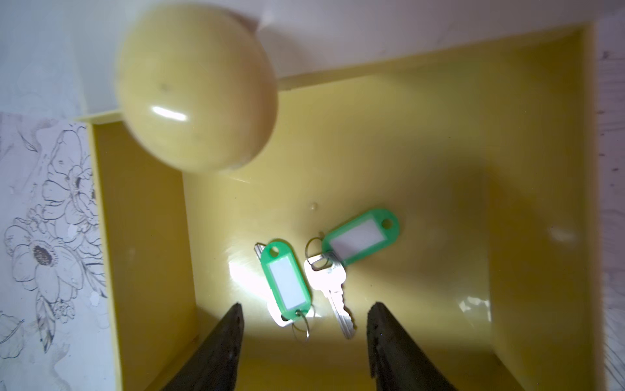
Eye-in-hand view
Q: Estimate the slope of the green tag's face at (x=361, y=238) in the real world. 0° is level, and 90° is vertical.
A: 3 degrees
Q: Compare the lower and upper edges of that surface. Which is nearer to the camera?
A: The upper edge
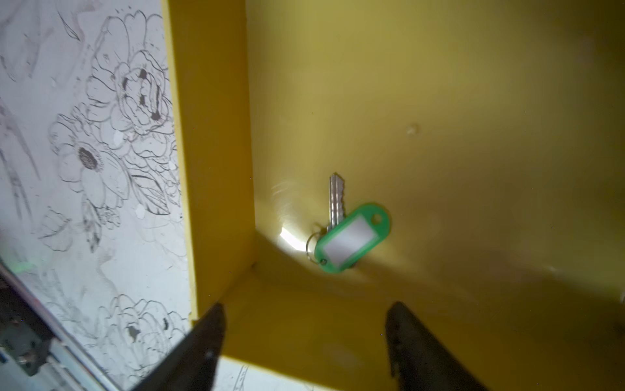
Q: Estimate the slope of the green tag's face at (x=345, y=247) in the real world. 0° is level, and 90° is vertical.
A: 2 degrees
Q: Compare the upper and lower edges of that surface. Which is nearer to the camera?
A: The upper edge
